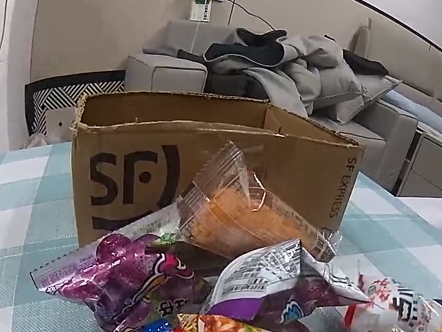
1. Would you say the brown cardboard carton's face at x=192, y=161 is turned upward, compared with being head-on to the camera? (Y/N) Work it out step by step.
Normal (right, down, forward): [0.26, 0.30, -0.92]
Result: N
